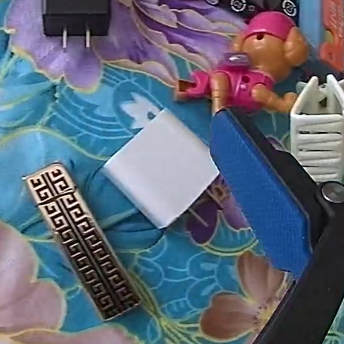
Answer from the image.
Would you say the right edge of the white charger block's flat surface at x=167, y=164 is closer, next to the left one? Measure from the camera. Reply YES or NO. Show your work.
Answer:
Normal (right, down, forward): x=0.24, y=-0.16, z=-0.96
Result: NO
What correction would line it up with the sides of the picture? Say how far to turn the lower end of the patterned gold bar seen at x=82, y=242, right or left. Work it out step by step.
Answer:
Ends: lower x=127, y=312; upper x=39, y=170
Result: turn it 32 degrees left
